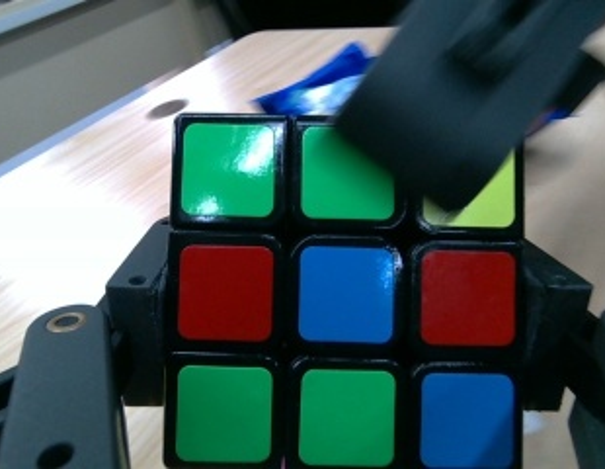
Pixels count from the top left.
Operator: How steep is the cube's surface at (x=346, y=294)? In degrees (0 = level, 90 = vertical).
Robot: 54 degrees
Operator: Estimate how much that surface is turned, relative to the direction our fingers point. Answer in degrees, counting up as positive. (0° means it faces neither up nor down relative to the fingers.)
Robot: 14
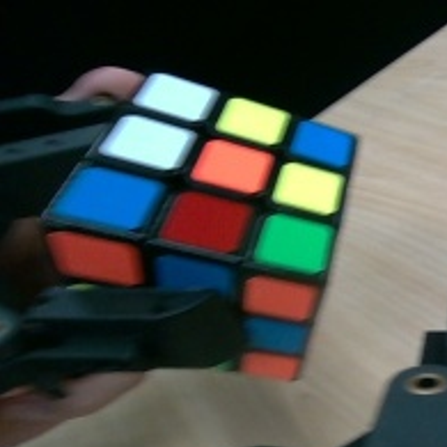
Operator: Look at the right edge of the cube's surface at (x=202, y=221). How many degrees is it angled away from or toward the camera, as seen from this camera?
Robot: 0 degrees
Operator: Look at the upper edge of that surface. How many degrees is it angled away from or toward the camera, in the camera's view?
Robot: Away by 35 degrees
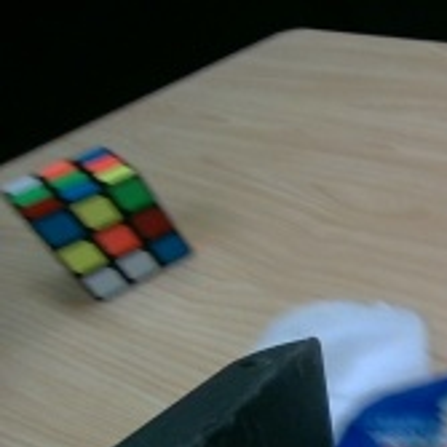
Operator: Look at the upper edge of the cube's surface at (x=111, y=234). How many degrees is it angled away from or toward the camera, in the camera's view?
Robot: Toward by 15 degrees
